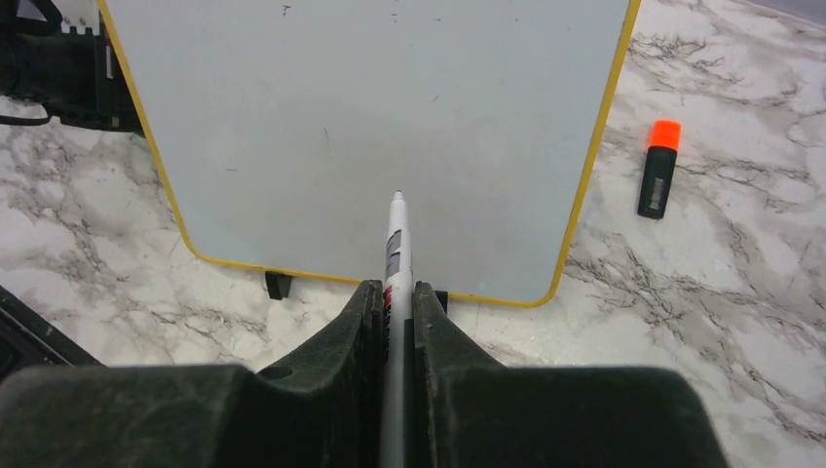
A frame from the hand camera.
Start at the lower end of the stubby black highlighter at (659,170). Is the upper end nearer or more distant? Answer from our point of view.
More distant
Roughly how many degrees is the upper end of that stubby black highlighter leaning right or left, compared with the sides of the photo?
Right by 11°
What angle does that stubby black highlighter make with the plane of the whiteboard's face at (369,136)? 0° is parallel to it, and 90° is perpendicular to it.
50°
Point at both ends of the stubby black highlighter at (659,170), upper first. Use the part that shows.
(669,120) and (649,218)
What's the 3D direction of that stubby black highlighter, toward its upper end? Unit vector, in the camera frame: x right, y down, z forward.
x=0.32, y=-0.92, z=0.23
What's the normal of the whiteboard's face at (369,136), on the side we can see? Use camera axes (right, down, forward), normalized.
x=-0.18, y=0.57, z=-0.80
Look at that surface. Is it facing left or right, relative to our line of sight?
Left
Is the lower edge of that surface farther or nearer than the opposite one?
Farther
